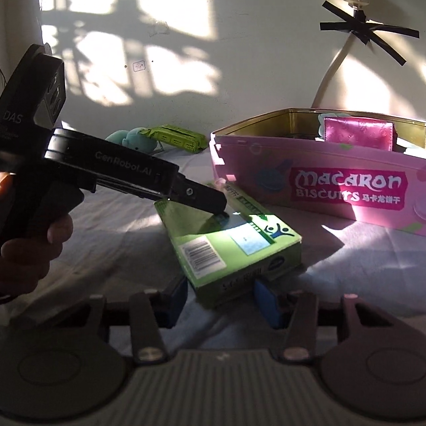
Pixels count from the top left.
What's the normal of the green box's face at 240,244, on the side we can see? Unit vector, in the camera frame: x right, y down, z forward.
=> [-0.04, -0.90, -0.43]
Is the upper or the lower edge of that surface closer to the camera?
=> the lower edge
